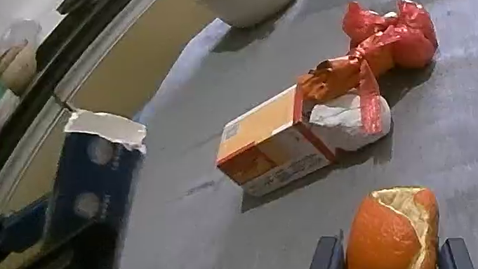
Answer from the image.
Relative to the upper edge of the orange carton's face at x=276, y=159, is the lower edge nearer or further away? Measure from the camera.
Further away
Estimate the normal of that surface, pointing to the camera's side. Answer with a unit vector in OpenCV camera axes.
(-0.17, 0.66, -0.73)
